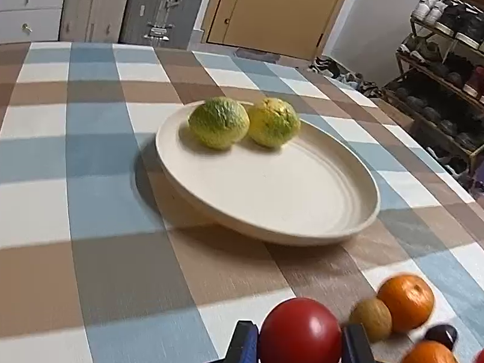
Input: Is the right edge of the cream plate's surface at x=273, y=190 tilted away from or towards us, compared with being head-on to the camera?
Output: away from us
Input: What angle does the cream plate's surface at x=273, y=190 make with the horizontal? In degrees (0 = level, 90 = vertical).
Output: 1°
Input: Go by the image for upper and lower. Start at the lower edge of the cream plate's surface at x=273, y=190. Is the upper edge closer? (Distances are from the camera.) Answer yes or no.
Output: no
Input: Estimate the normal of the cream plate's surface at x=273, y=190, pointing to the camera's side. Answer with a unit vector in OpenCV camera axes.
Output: [0.27, -0.78, -0.56]
